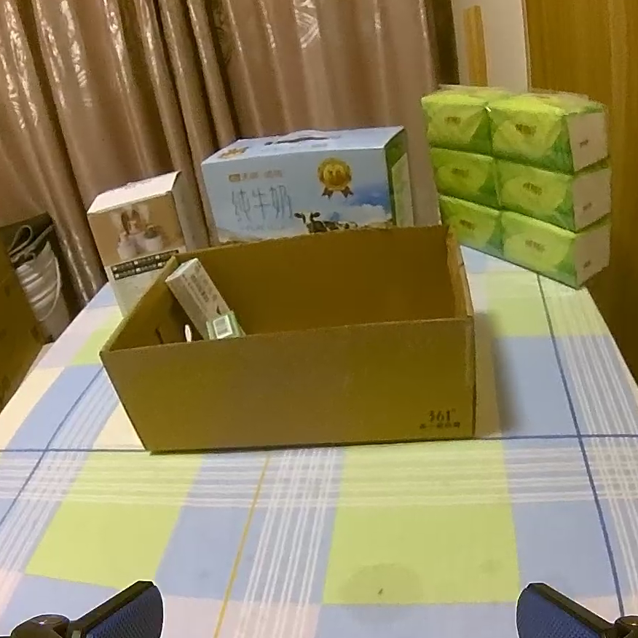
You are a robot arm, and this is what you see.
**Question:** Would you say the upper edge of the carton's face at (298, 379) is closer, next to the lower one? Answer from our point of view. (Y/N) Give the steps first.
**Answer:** Normal (right, down, forward): x=-0.12, y=0.52, z=-0.84
Result: Y

